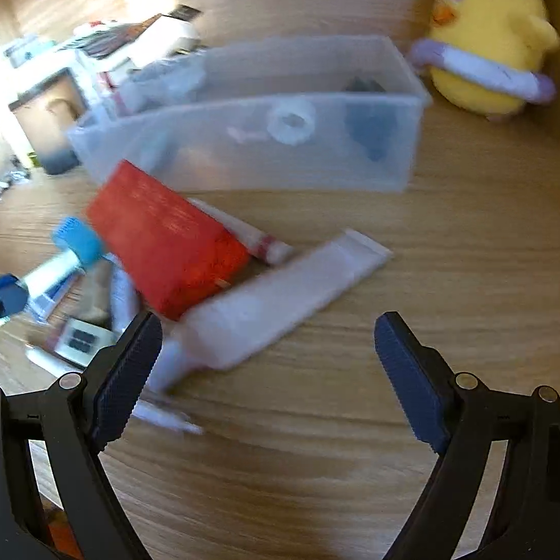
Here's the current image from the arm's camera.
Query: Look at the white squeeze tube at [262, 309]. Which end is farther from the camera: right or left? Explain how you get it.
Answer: Ends: left [140, 376]; right [380, 234]
Axis, right to left (right, down, forward): [-0.82, 0.48, -0.32]
Result: the right end
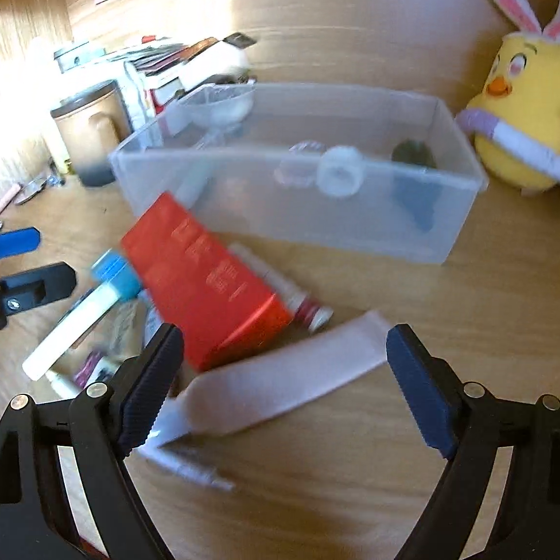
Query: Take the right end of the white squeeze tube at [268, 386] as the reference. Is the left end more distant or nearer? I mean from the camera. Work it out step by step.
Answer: Ends: left [138, 427]; right [392, 328]
Axis, right to left (right, down, forward): [-0.91, 0.29, -0.31]
Result: nearer
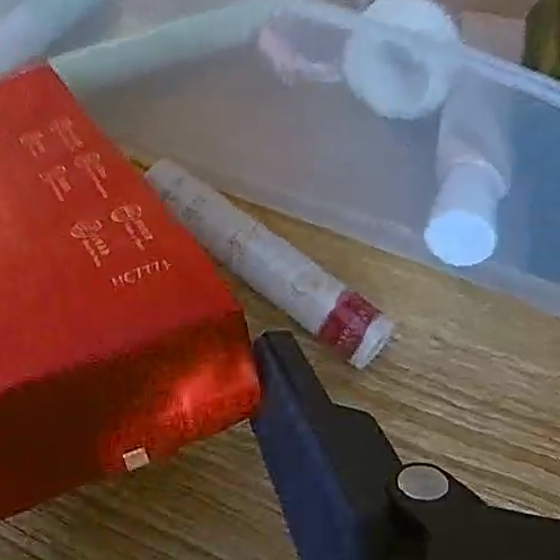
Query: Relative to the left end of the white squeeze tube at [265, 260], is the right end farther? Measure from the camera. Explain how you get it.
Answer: Ends: right [381, 351]; left [147, 171]
Axis, left to right (right, down, forward): [0.74, 0.57, -0.35]
Result: no
